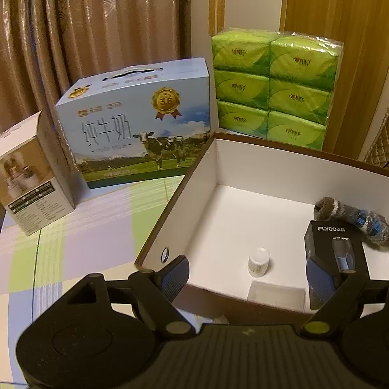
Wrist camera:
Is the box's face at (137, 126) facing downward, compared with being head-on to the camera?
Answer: yep
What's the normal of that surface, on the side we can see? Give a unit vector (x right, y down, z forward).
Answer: [0.07, 0.70, -0.71]
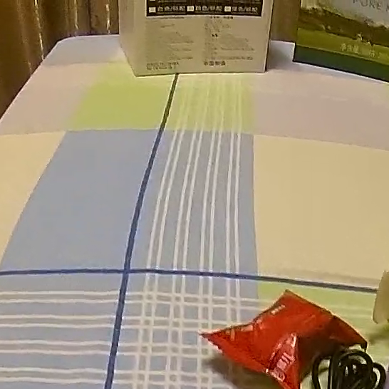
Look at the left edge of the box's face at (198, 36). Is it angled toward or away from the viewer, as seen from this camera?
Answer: toward the viewer
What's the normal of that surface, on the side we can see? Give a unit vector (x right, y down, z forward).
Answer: [0.21, 0.55, -0.81]
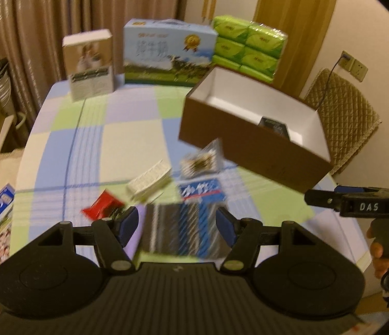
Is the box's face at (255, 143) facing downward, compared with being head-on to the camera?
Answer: yep
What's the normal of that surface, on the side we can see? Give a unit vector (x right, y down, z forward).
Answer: [-0.36, 0.70, -0.62]
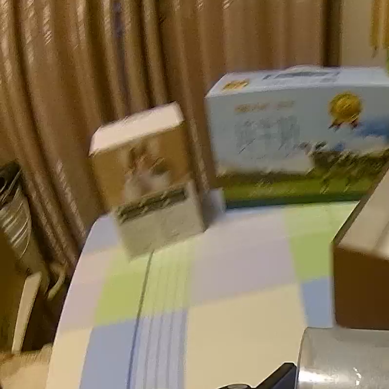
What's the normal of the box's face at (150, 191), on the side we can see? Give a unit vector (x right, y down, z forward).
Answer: [0.17, 0.43, -0.89]
